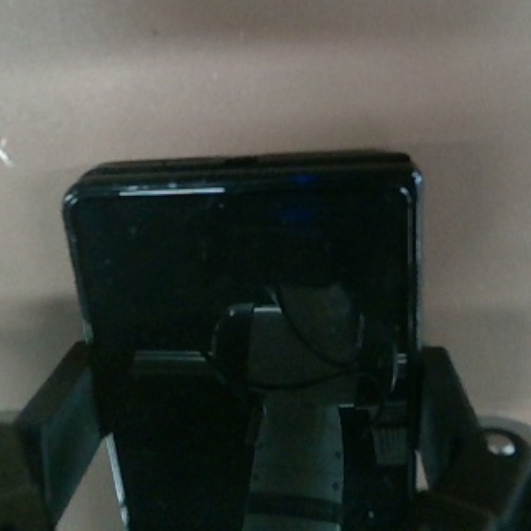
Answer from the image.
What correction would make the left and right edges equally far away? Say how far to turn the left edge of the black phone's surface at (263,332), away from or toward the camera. Turn it 7 degrees toward the camera.
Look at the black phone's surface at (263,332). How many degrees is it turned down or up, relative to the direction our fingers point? 5 degrees down.
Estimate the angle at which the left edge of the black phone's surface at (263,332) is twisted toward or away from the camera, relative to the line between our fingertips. 3 degrees away.
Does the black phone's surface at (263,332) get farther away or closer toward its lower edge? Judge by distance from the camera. Farther away.
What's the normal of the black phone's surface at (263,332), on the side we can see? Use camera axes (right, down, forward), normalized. [-0.11, 0.39, -0.91]
